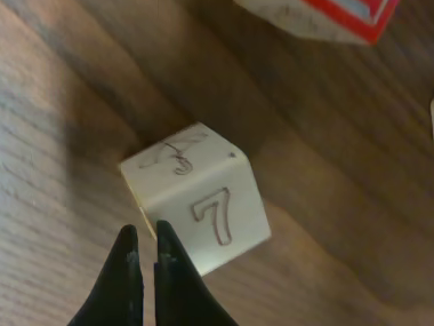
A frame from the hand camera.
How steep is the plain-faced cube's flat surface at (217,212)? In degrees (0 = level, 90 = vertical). 6°
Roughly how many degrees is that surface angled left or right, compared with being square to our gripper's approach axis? 18° right
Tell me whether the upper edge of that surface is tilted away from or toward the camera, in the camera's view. Toward
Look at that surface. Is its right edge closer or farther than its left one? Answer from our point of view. Farther
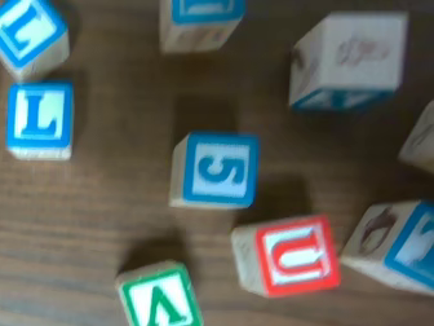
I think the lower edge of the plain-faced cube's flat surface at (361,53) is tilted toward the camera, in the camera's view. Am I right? Yes
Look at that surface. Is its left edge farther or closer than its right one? Closer
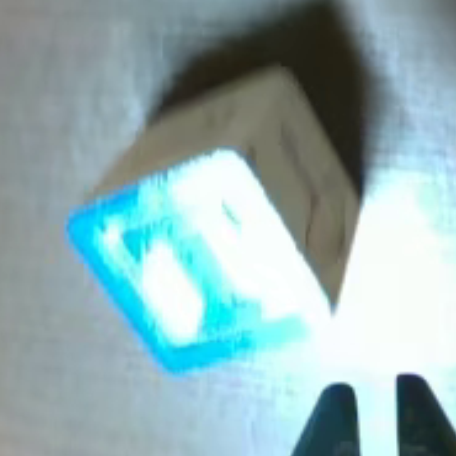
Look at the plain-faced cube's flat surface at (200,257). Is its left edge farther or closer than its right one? Farther
